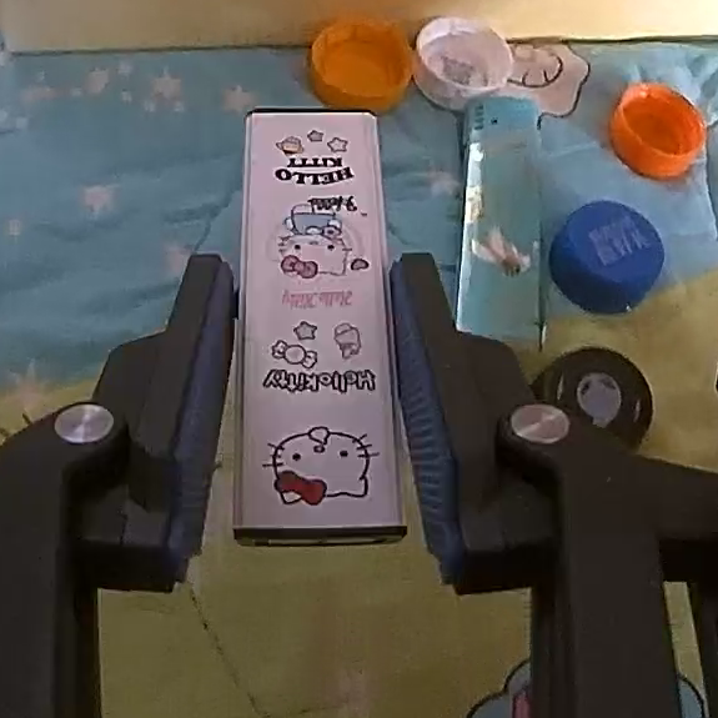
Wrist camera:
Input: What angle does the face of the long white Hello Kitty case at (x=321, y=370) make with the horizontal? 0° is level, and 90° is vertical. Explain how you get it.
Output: Normal (right, down, forward): (0.04, -0.28, -0.96)
Up: (0.18, -0.40, -0.90)
Result: 11°
